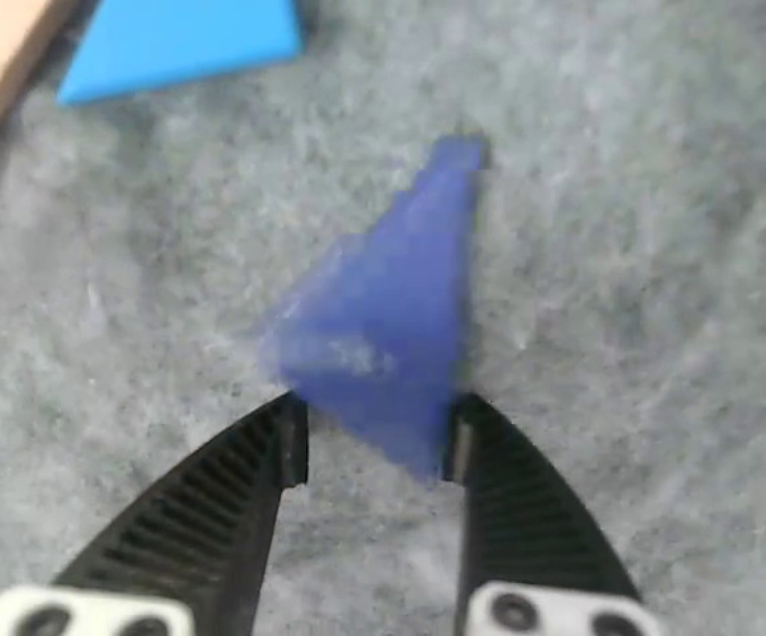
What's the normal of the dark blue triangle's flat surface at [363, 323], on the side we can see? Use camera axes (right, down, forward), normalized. (-0.02, 0.39, -0.92)
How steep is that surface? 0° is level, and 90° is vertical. 5°
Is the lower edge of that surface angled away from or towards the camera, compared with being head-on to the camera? Away from the camera
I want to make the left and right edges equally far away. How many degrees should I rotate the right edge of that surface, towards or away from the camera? Turn it 3° away from the camera
